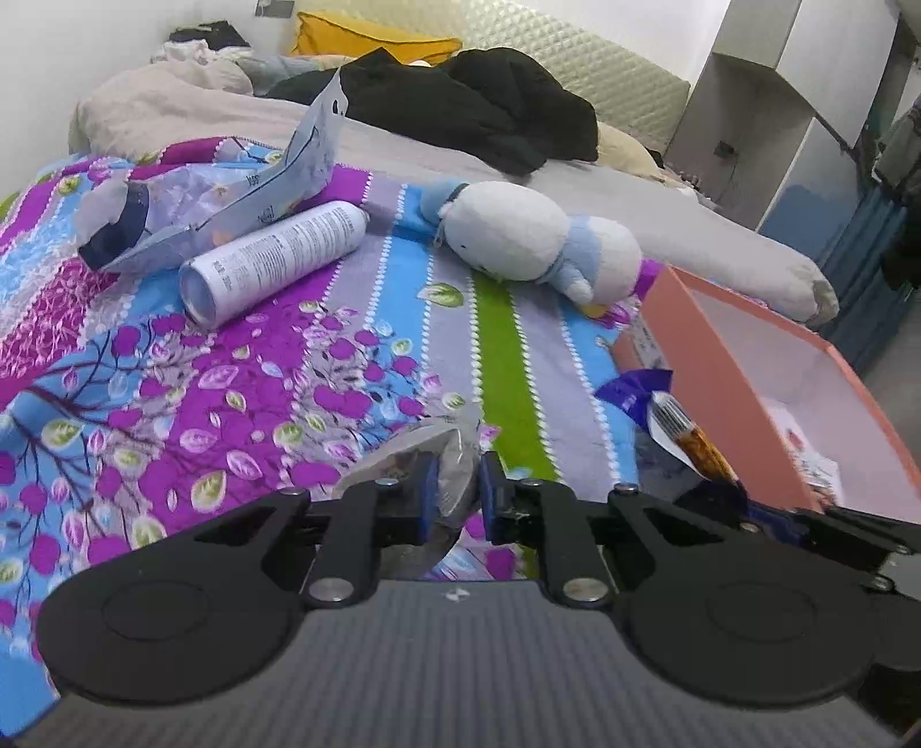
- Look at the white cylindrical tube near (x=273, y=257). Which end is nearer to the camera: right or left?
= left
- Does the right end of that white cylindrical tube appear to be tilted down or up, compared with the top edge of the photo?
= up
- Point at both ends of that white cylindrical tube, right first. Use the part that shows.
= (x=367, y=215) and (x=183, y=304)
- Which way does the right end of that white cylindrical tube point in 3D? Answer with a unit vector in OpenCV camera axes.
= [0.42, -0.52, 0.75]
